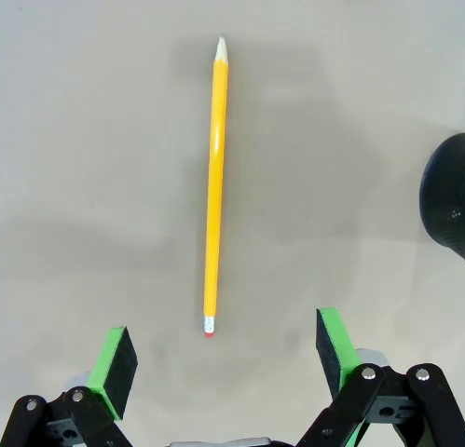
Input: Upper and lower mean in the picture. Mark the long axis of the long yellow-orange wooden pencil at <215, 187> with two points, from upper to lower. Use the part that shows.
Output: <221, 37> and <209, 337>
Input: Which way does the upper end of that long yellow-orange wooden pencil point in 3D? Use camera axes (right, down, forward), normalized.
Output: [0.06, -0.95, -0.32]
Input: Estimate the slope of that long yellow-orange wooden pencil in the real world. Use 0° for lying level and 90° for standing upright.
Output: 0°
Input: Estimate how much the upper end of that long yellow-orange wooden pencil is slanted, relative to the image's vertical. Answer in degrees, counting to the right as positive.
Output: 2
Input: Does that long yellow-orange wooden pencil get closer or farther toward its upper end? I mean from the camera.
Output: Closer
